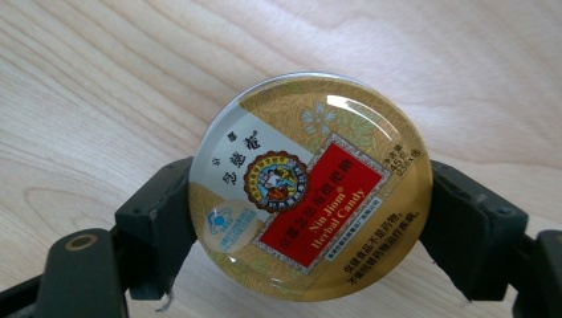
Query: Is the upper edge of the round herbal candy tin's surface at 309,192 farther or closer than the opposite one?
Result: Closer
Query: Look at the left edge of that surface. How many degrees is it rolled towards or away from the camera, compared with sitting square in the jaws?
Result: 0 deg
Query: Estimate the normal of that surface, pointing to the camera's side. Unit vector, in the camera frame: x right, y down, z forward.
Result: [0.01, 0.29, -0.96]
